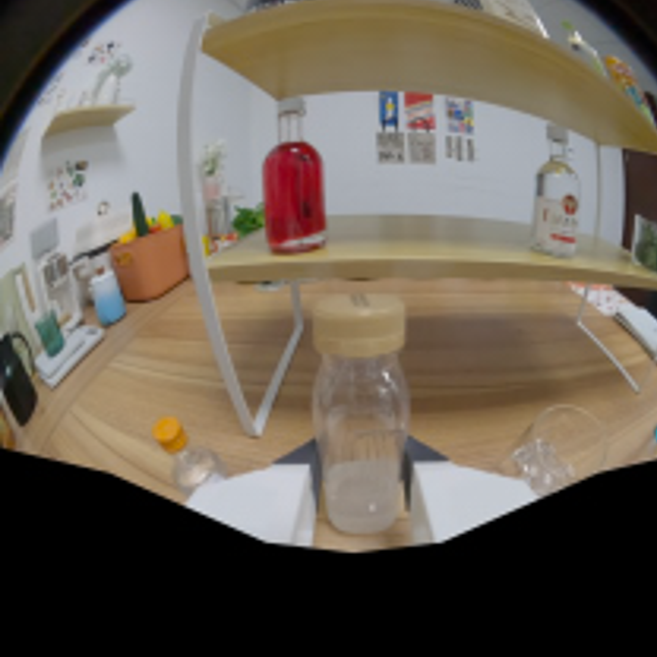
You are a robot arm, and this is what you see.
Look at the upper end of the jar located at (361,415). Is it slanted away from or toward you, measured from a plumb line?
away

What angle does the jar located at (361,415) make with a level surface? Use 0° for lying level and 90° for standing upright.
70°

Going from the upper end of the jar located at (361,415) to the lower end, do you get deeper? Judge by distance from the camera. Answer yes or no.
yes

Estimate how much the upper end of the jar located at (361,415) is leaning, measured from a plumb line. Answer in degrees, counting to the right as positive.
1

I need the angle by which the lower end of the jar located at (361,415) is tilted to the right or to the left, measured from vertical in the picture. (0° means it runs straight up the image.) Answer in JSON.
{"direction": "none", "degrees": 0}

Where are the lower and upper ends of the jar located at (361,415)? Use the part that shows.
(360,532) and (361,295)

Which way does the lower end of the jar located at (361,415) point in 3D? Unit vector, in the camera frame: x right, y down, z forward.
x=0.02, y=0.98, z=0.18

